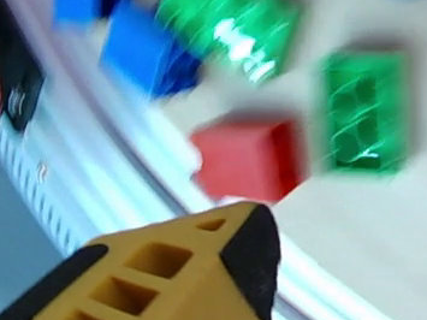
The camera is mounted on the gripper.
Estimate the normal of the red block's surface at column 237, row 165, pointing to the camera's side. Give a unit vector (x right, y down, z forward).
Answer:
x=-0.55, y=0.31, z=-0.78
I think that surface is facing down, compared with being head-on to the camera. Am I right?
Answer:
Yep
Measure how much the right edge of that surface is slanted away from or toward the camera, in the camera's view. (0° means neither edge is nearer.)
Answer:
Toward by 32 degrees
